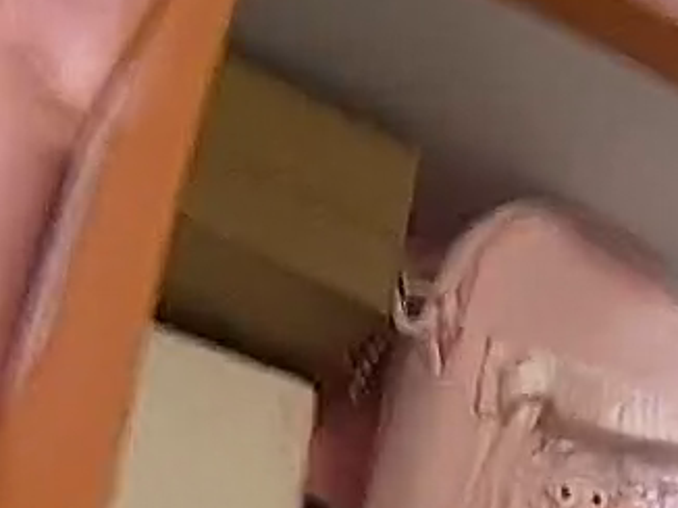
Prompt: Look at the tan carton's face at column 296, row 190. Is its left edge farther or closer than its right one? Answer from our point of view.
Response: Closer.

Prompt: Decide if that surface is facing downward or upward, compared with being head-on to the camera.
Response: Up.

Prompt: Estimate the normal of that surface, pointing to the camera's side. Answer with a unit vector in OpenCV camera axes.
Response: x=0.46, y=-0.42, z=-0.79

